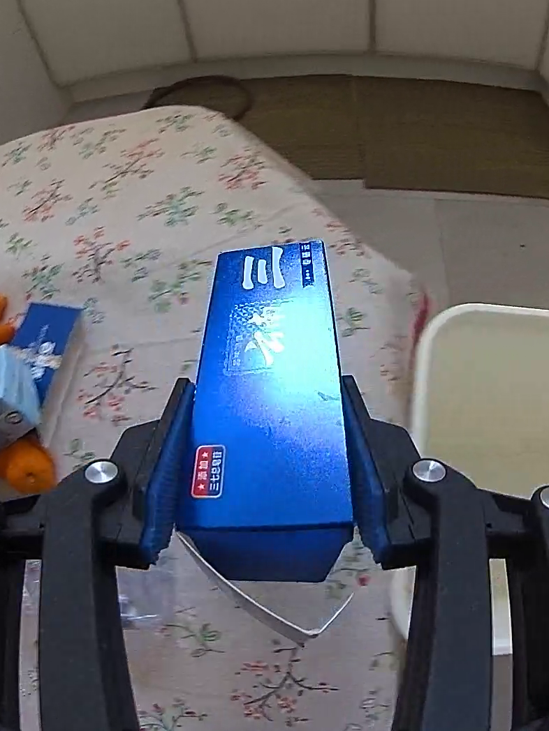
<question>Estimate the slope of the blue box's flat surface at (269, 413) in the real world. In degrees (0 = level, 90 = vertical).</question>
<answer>18 degrees</answer>
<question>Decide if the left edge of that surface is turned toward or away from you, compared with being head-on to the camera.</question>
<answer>away</answer>
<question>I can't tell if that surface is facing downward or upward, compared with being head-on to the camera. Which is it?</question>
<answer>up</answer>
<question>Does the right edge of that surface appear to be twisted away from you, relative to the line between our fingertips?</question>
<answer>no</answer>
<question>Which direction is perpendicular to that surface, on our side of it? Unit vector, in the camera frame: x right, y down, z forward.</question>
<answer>x=-0.14, y=-0.64, z=-0.75</answer>
